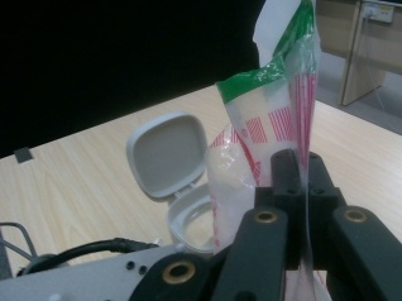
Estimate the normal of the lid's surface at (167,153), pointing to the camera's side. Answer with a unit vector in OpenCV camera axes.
x=0.62, y=0.41, z=-0.67
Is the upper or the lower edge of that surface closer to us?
Upper.
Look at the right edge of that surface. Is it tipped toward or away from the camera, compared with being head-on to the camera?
Away.
